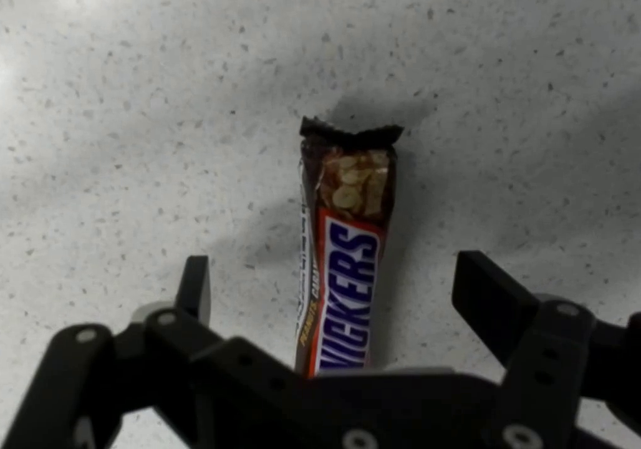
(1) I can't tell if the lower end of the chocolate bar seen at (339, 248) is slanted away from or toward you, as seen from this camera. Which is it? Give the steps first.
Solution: Ends: lower (326, 379); upper (352, 119)
Axis, upper to lower (right, down, forward): (-0.08, 0.93, 0.35)
Result: away
